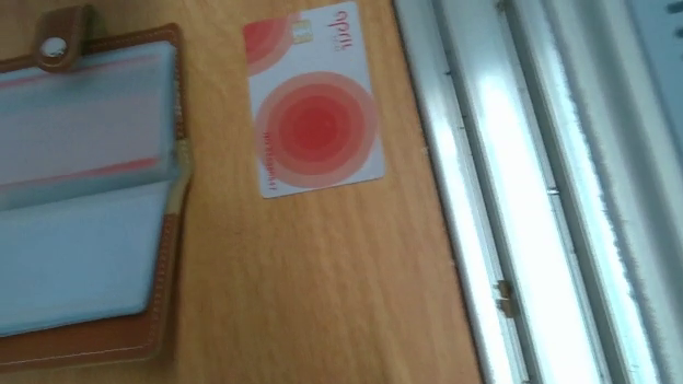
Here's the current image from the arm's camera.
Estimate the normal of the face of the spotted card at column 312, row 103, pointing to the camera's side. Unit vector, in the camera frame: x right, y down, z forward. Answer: [-0.14, -0.30, -0.95]
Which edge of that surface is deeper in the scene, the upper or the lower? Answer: Upper
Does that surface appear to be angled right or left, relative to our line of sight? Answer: Left
